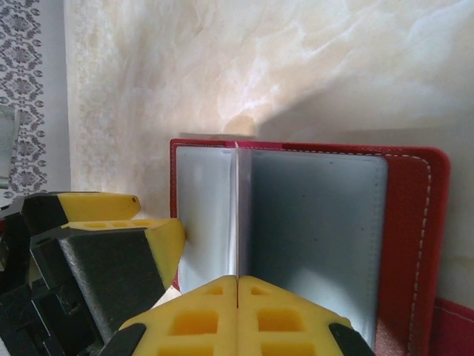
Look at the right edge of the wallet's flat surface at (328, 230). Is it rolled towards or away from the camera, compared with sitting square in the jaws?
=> towards
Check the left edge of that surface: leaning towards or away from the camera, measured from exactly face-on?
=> away
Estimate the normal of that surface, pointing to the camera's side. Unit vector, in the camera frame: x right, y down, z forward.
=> [-0.77, 0.04, -0.64]
